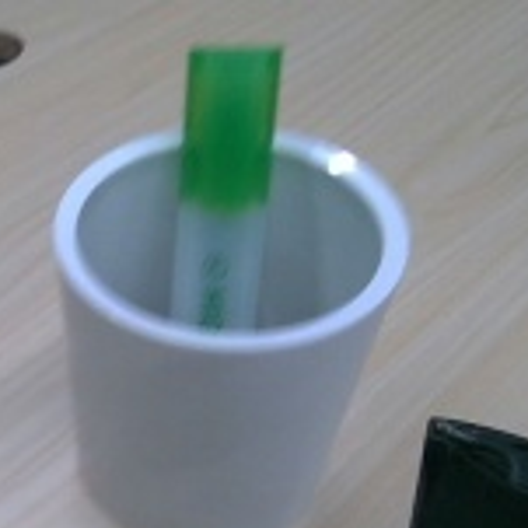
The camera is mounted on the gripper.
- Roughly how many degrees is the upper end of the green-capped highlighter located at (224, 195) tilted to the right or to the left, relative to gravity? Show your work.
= Ends: upper (237, 46); lower (212, 330)
Axis, lower to upper (right, down, forward): (0.09, -0.82, -0.57)
Up: (0.11, -0.76, -0.64)
Result: To the left by 1 degree
